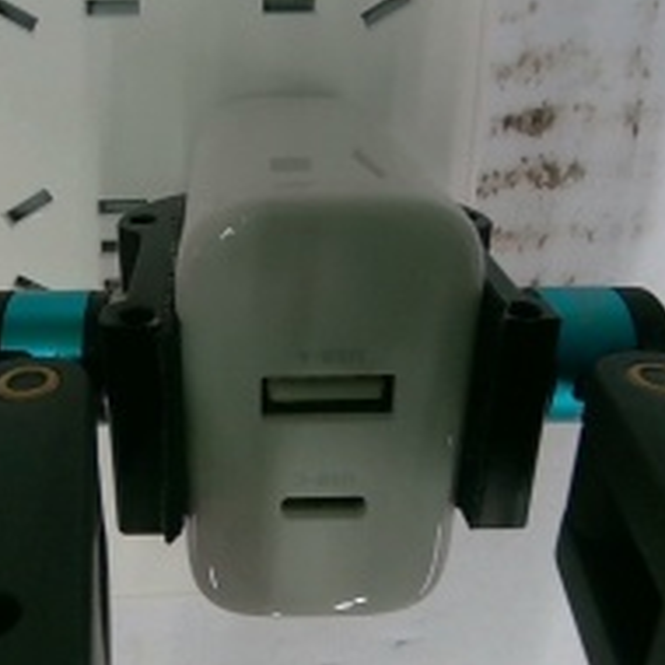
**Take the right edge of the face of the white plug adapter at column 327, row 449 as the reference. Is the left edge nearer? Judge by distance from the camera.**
Yes

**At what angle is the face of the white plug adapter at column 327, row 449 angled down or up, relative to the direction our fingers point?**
Down by 3°

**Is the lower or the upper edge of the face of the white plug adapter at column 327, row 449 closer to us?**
Upper

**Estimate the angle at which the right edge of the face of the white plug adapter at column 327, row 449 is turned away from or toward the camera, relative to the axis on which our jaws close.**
Away by 2°

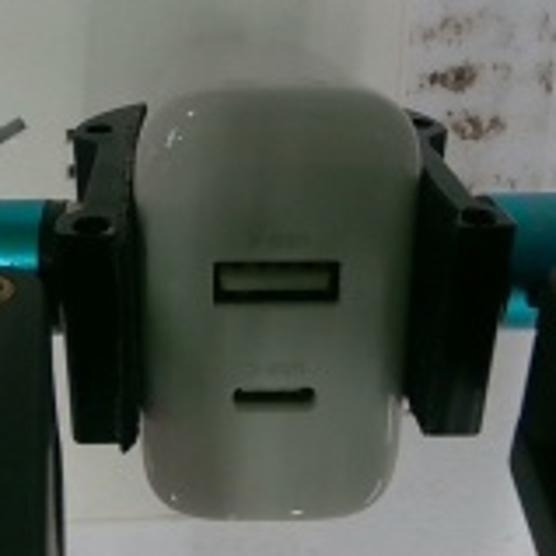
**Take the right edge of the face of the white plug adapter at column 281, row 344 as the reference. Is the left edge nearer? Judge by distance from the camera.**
Yes

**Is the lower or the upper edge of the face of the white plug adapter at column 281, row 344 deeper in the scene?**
Lower

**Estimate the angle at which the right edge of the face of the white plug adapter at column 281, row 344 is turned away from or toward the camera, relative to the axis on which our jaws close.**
Away by 1°

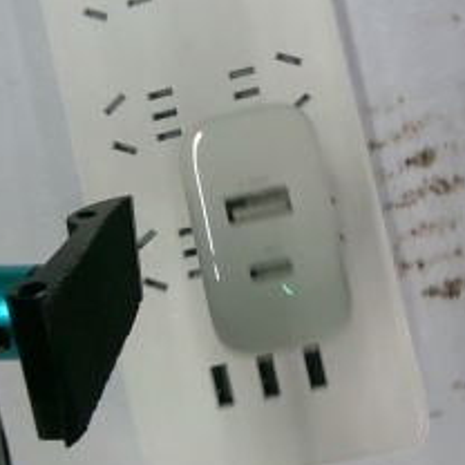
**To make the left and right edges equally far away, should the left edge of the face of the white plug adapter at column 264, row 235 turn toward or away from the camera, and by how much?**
Turn it toward the camera by 5°

